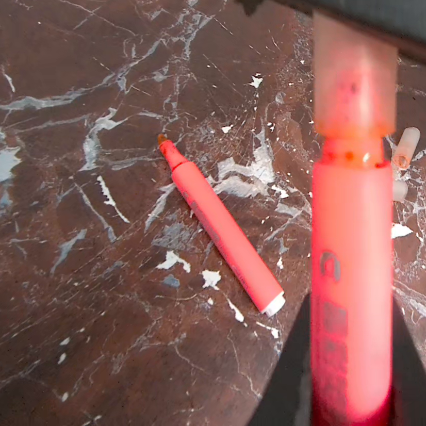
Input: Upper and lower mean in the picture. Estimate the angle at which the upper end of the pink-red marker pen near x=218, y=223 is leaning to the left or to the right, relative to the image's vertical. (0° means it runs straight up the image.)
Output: Left by 34 degrees.
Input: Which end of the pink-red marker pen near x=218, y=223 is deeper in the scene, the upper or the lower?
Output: Upper.
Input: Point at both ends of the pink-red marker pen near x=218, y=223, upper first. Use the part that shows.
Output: x=159, y=135 and x=278, y=310
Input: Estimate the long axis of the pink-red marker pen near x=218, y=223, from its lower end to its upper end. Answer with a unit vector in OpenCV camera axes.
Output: (-0.57, -0.79, 0.23)
